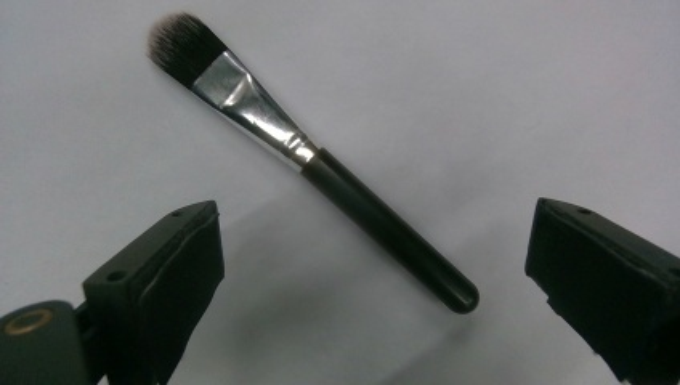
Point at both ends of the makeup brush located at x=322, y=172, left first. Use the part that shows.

x=156, y=24 and x=475, y=307

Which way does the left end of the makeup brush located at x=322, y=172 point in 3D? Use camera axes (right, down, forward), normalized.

x=-0.75, y=-0.66, z=0.04

